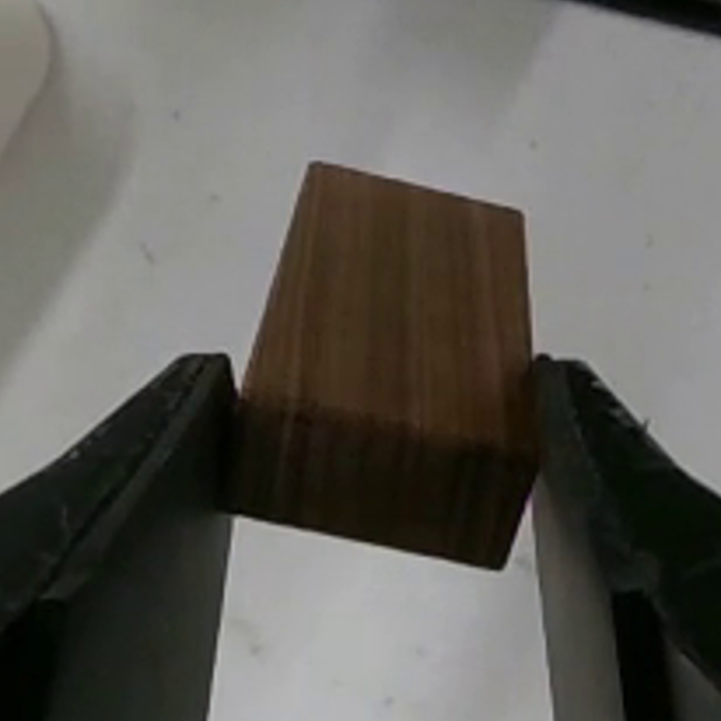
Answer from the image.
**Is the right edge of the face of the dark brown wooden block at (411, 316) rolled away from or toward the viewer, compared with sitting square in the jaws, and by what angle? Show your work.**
Normal (right, down, forward): [0.17, -0.83, -0.53]
Line between the fingertips: [1.00, 0.00, -0.05]
Result: 12 deg away

